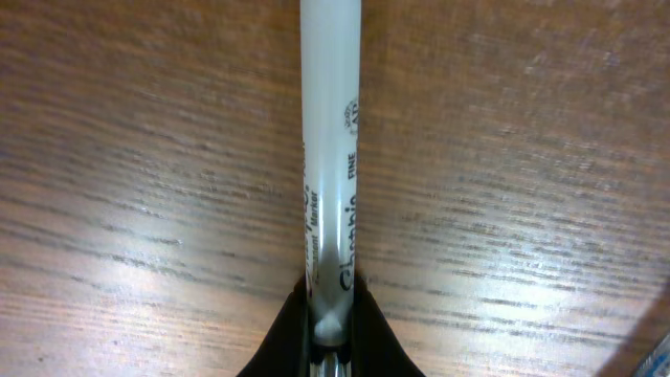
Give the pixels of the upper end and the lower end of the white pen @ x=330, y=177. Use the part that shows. x=330, y=0 and x=330, y=349
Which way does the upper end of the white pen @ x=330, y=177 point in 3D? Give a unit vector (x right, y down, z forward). x=0.00, y=-0.95, z=-0.32
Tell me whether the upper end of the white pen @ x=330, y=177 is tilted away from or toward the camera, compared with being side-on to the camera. toward
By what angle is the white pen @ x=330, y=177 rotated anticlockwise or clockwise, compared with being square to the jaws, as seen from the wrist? 0 deg
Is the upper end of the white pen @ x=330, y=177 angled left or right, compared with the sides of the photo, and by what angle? 0 deg
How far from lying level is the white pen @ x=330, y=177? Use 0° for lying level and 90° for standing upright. 6 deg
